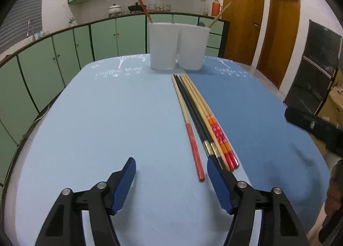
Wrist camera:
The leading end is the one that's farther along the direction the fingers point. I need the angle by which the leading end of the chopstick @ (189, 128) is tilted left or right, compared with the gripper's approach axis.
left by 7°
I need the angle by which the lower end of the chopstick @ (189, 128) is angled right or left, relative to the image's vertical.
right by 16°
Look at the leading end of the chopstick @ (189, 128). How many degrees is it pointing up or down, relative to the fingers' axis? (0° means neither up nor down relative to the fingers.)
up by 29°
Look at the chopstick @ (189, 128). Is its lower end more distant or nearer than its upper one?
nearer
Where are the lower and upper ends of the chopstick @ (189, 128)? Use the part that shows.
(202, 180) and (173, 76)
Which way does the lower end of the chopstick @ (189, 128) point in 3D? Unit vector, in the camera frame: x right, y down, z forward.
x=0.11, y=0.69, z=-0.71
